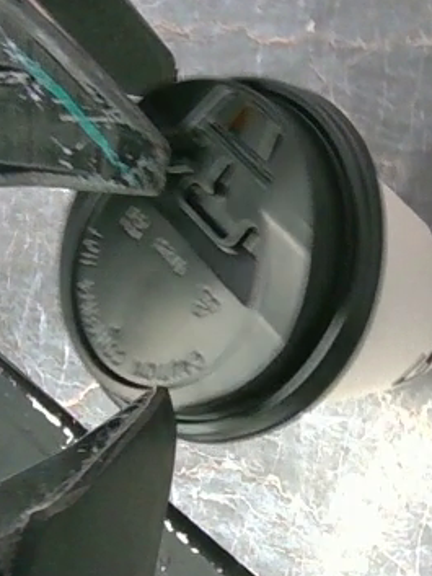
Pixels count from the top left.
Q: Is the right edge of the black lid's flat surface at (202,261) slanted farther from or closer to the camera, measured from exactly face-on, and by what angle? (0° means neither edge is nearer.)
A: 39 degrees closer to the camera.
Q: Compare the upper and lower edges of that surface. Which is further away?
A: The upper edge.
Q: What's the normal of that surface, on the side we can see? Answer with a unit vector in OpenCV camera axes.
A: x=-0.60, y=-0.14, z=-0.78
